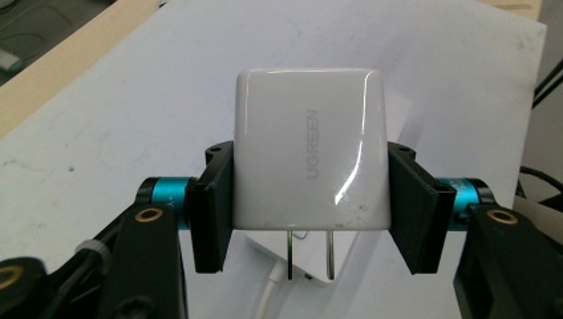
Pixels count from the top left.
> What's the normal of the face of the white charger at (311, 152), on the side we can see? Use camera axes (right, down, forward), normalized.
x=-0.07, y=-0.09, z=-0.99
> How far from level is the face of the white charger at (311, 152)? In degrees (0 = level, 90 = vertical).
23 degrees
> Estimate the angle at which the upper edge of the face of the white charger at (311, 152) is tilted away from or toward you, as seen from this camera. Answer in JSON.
{"direction": "away", "degrees": 6}
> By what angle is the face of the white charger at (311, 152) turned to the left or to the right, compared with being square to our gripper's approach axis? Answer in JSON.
{"direction": "left", "degrees": 4}
